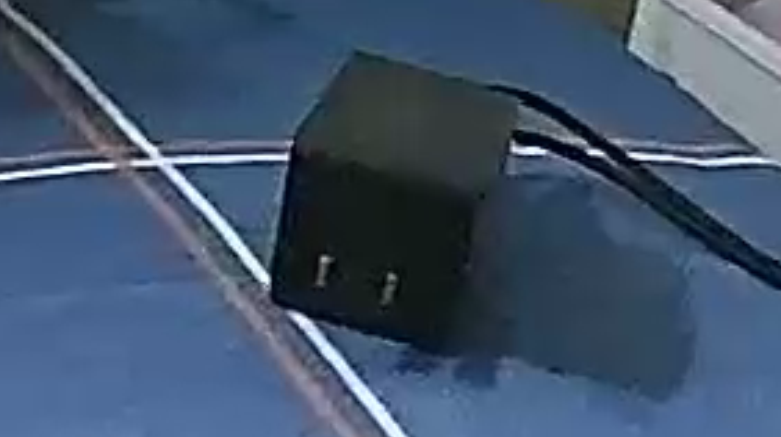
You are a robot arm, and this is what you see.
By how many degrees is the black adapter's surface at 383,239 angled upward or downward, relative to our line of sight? 23° down
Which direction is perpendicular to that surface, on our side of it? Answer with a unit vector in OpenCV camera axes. [-0.15, 0.38, -0.91]
